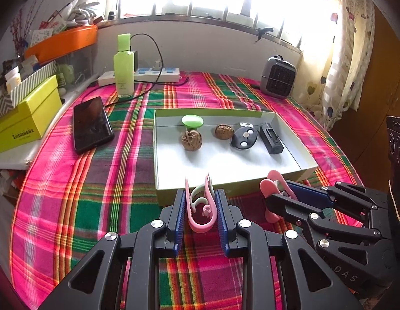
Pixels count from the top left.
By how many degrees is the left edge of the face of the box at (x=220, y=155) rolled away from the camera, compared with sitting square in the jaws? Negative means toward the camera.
-7
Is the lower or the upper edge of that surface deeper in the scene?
upper
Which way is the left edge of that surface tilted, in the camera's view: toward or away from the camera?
toward
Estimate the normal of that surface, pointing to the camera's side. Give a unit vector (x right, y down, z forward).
x=0.14, y=-0.67, z=-0.73
